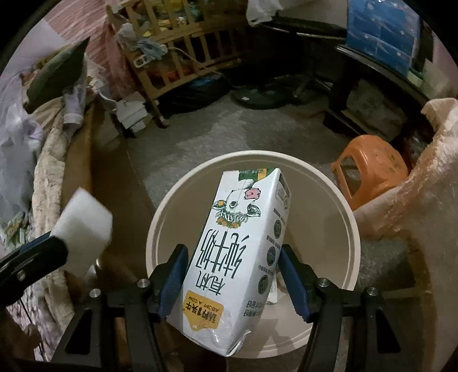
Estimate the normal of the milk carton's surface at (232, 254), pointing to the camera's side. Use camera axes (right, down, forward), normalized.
(-0.46, -0.52, -0.72)
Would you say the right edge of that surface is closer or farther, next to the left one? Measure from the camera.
Closer.
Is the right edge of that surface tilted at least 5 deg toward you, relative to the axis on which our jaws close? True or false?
True.
